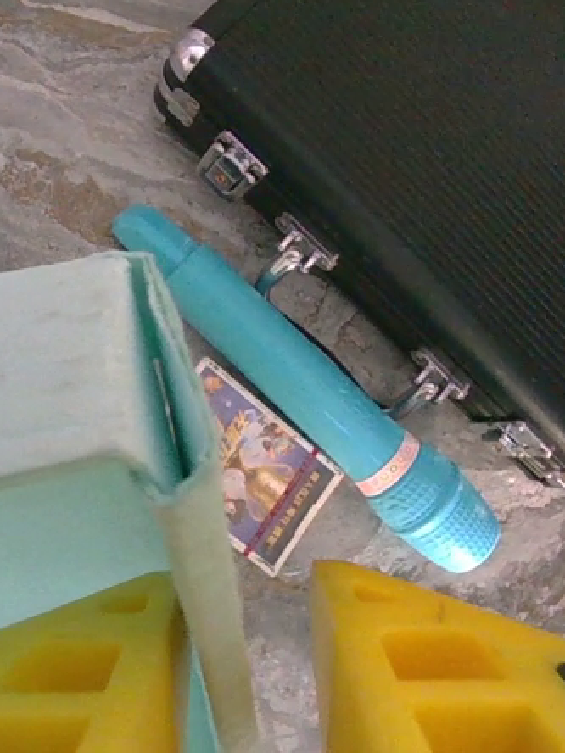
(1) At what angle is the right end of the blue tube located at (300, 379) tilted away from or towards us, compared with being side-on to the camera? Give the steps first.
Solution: Ends: right (484, 560); left (126, 208)
Axis, left to right (right, down, forward): x=0.71, y=0.69, z=0.15
Result: Away from us by 11 degrees.
